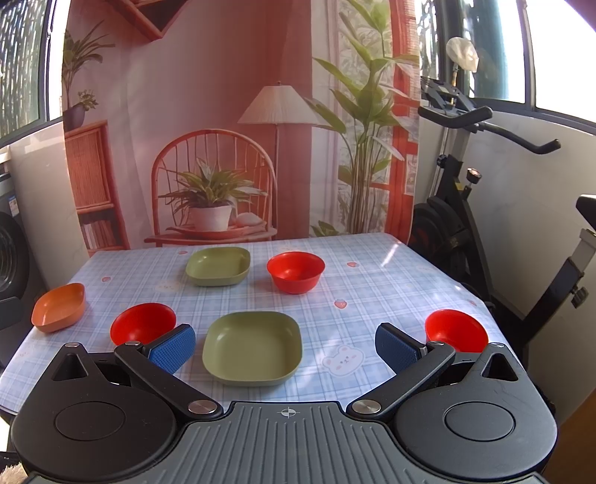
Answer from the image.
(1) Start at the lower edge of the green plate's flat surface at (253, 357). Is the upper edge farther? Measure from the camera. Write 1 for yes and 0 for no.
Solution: 1
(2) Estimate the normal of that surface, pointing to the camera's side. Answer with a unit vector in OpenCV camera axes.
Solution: x=0.02, y=-0.88, z=-0.48
